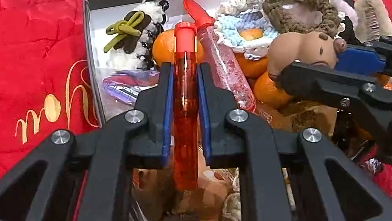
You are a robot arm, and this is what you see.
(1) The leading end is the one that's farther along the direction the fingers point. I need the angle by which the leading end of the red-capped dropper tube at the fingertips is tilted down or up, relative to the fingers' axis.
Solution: up by 57°
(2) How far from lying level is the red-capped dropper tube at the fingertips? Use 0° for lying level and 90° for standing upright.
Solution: 32°
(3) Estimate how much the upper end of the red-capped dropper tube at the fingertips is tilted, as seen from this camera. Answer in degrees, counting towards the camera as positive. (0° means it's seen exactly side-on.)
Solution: 7
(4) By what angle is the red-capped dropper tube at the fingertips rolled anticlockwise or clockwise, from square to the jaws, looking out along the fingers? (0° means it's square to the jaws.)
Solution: 0°
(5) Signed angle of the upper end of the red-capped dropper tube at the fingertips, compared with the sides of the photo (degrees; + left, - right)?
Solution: 0
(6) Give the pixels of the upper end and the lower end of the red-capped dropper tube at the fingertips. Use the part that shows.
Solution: [186, 22] and [185, 190]
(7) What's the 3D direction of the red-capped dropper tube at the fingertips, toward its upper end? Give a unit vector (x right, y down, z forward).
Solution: [0.00, -0.99, -0.12]
